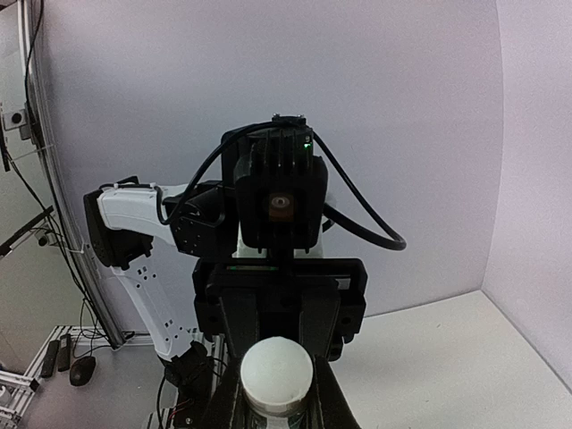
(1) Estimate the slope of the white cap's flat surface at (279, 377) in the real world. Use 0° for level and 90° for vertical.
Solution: 30°
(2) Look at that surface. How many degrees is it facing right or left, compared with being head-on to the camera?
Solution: 1° left
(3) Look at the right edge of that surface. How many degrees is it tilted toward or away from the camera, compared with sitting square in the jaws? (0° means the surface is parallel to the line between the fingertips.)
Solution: 1° toward the camera
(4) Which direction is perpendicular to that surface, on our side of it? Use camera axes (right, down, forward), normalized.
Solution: (0.00, -0.62, -0.79)
